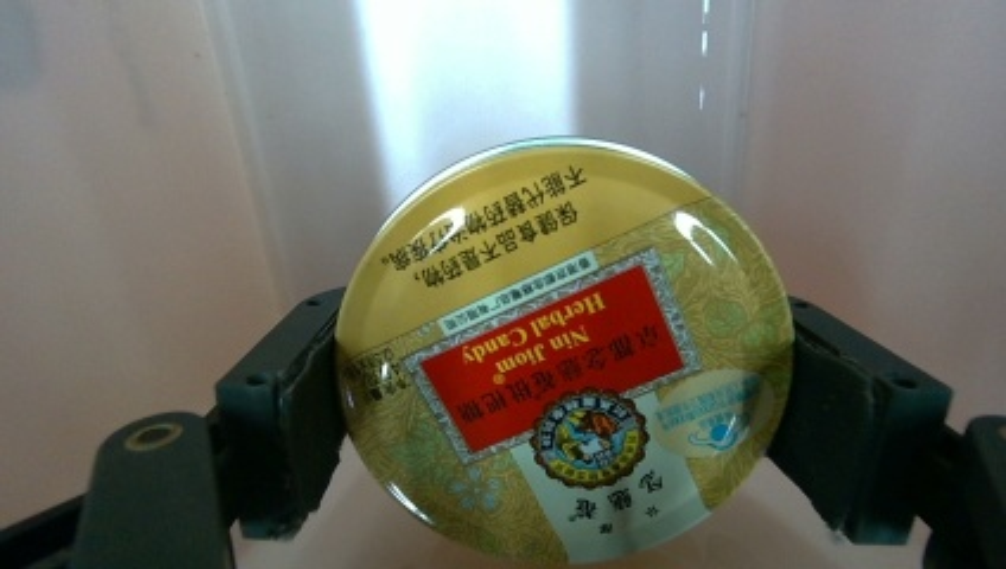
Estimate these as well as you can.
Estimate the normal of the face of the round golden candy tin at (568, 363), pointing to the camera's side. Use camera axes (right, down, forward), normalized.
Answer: (-0.02, 0.28, -0.96)
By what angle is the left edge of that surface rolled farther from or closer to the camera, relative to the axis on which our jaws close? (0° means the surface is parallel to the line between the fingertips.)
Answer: 2 degrees farther
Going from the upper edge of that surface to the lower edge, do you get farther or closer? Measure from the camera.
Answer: farther
